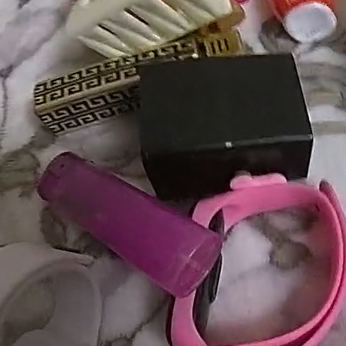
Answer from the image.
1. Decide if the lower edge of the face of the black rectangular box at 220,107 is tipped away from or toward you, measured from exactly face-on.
toward me
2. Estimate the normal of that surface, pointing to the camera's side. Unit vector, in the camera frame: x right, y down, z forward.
(-0.11, -0.49, -0.86)
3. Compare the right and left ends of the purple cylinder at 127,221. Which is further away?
the left end
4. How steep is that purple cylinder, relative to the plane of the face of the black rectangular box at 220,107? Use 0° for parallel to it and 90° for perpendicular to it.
20 degrees
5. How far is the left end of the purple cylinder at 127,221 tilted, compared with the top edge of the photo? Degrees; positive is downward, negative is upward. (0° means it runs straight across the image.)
-34
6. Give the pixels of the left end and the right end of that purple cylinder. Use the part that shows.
46,166 and 207,276
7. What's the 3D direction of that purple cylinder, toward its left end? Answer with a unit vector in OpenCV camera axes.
(-0.65, -0.35, 0.68)
